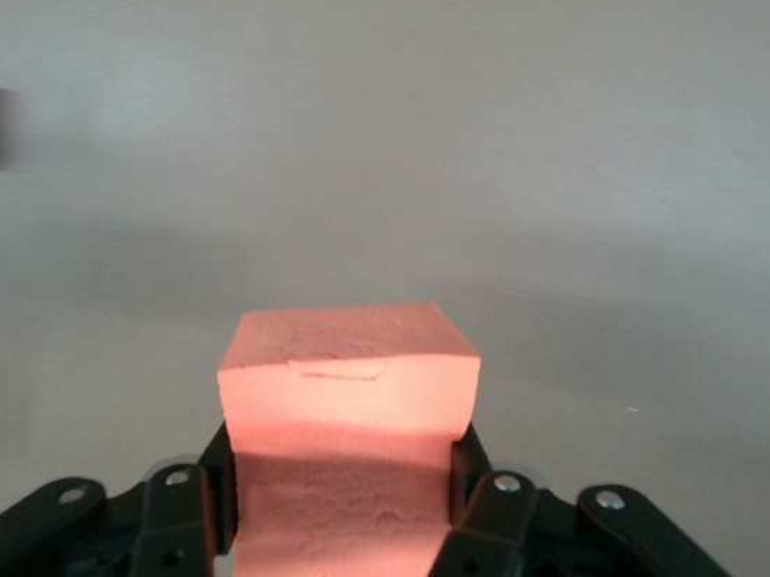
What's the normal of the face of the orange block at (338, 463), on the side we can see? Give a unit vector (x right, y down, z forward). [0.10, 0.25, -0.96]
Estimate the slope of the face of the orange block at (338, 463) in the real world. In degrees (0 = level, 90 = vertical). 6 deg
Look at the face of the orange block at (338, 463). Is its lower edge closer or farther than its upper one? farther
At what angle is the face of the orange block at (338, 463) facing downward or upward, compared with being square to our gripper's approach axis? 5 deg down
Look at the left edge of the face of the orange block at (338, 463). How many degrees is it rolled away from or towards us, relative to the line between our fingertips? 6 deg towards
